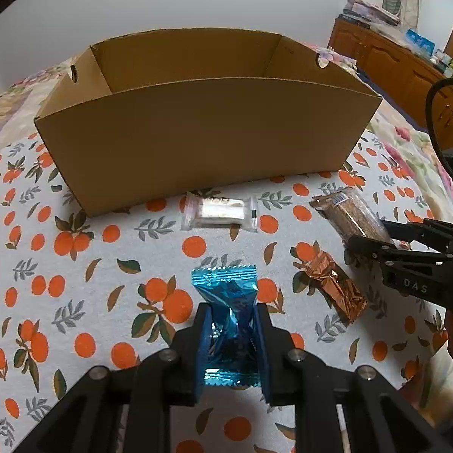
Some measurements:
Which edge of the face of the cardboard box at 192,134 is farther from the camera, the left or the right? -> Right.
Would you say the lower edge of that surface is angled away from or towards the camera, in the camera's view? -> Away.
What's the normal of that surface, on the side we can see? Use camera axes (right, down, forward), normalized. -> [0.31, 0.85, -0.43]
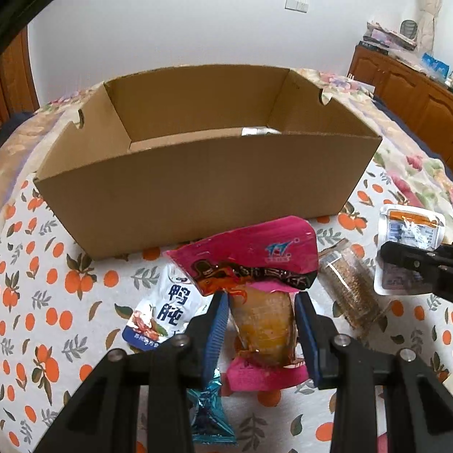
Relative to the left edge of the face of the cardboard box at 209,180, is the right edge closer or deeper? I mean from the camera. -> Deeper.
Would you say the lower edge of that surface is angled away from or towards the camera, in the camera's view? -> Away.
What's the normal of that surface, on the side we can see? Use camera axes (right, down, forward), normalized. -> [0.23, 0.81, -0.53]
